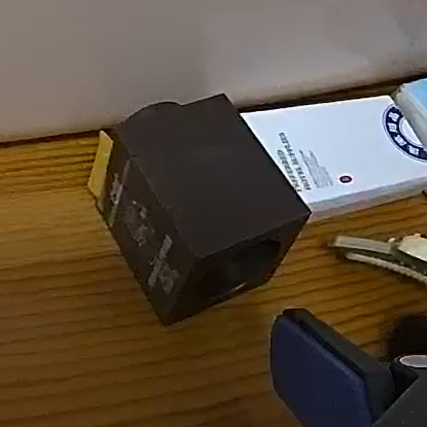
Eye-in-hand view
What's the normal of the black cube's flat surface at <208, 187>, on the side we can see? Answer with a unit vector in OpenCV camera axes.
x=0.26, y=-0.56, z=-0.79
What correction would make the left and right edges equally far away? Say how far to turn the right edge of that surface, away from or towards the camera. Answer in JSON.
{"turn": "towards", "degrees": 18}
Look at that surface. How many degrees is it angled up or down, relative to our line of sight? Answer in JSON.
{"direction": "up", "degrees": 37}
